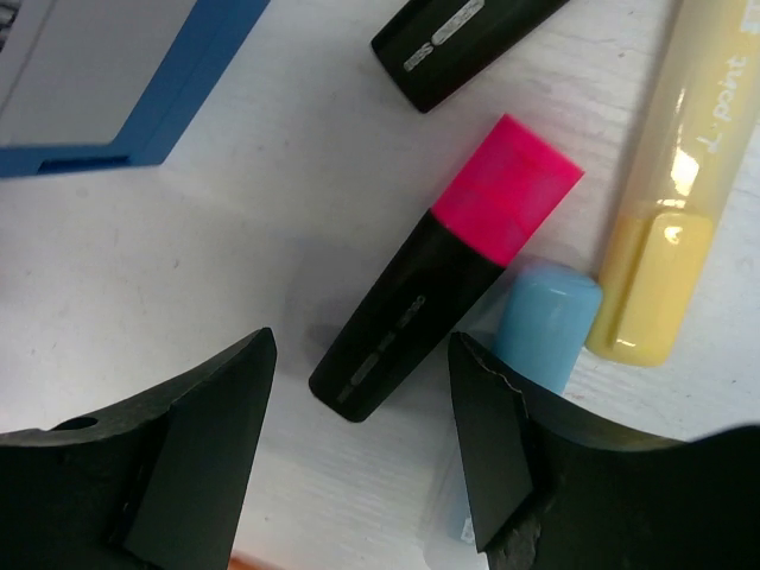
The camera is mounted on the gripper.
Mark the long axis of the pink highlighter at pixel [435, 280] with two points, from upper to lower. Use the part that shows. [548, 144] and [329, 407]
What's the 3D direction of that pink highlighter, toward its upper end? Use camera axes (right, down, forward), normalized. x=0.56, y=-0.73, z=-0.40
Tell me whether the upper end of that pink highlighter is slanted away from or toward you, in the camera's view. Toward
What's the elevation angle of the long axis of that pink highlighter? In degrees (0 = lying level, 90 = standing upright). 3°
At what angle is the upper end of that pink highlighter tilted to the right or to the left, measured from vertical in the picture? 40° right
